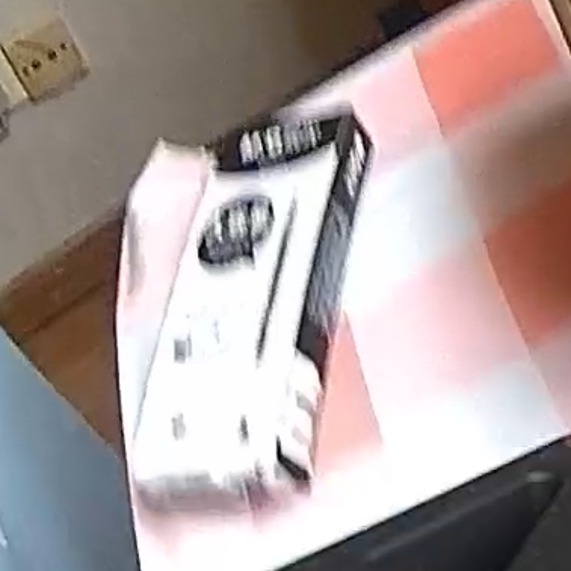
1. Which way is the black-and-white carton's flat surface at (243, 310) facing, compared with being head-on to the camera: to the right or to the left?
left
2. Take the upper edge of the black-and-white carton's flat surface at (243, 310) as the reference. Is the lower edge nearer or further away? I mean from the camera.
nearer
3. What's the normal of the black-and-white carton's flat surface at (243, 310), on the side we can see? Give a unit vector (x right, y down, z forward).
[-0.51, -0.59, -0.63]
